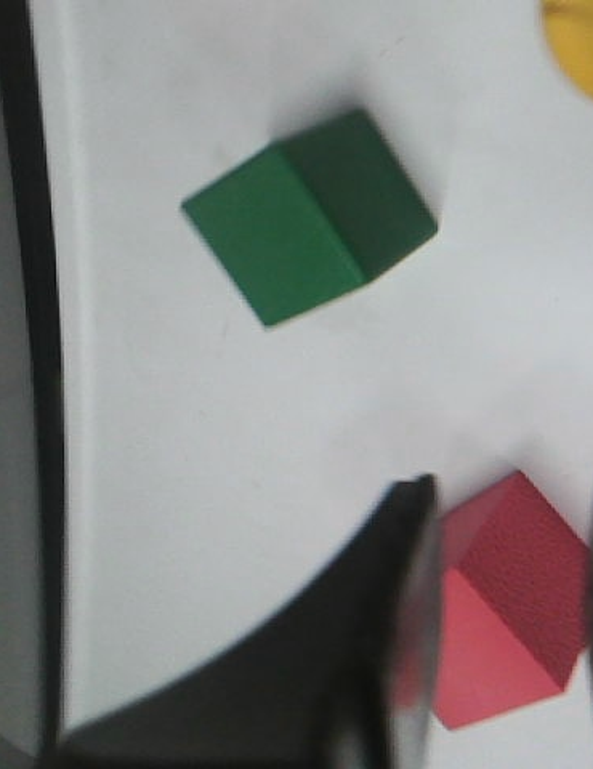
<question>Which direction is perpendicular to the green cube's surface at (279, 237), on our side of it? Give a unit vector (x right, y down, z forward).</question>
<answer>[-0.59, 0.53, -0.61]</answer>
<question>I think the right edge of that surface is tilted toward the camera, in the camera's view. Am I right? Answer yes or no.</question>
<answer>yes</answer>
